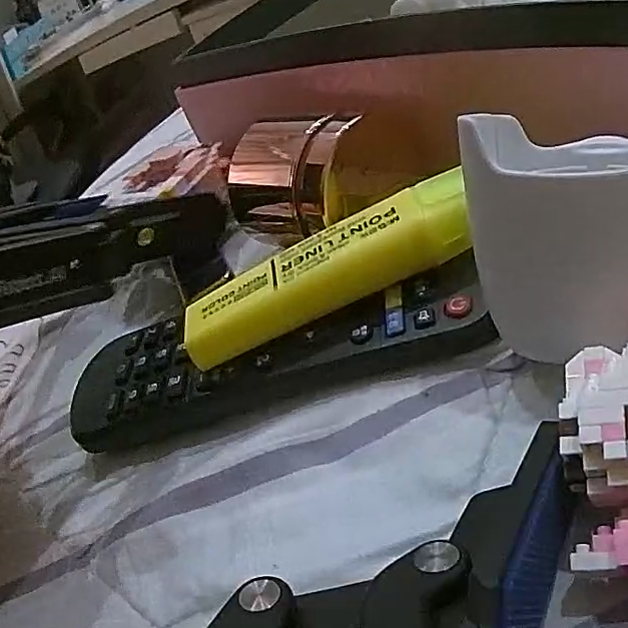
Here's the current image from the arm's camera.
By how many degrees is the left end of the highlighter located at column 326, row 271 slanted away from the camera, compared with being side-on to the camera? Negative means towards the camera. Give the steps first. Ends: left column 186, row 350; right column 473, row 200
Axis, right to left (right, down, forward): (-0.88, 0.44, 0.18)
Result: 8
